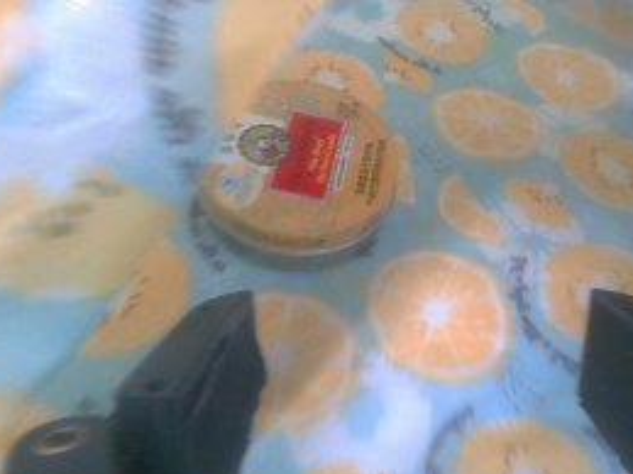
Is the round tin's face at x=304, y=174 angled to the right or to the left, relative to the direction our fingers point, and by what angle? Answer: 11° to the right
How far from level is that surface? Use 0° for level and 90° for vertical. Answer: 3°
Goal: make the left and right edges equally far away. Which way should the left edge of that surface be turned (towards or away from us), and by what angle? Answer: turn it 3° away from us
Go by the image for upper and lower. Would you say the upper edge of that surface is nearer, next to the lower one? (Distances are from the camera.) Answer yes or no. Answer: no
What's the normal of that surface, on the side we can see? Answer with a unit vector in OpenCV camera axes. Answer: [0.05, -0.52, -0.86]
